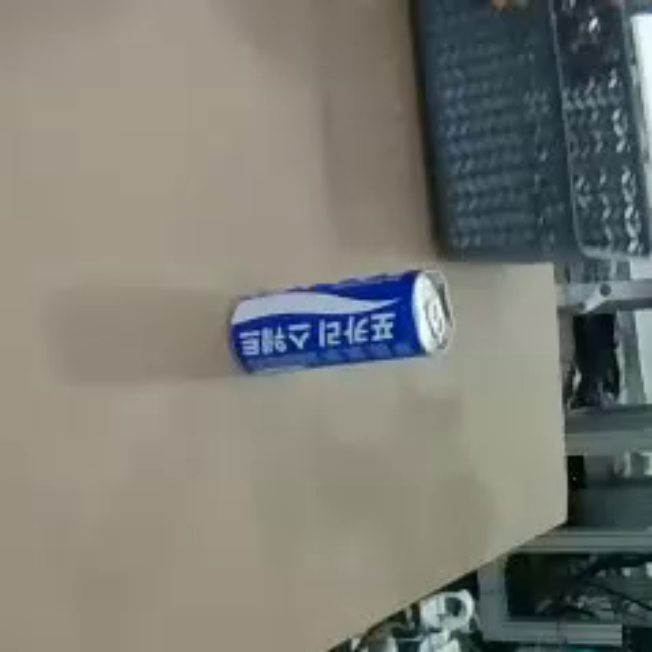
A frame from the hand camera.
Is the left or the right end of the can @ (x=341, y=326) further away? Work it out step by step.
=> Ends: right (x=451, y=308); left (x=231, y=346)
Axis, left to right (right, down, forward): x=0.86, y=-0.15, z=-0.48
Result: The left end
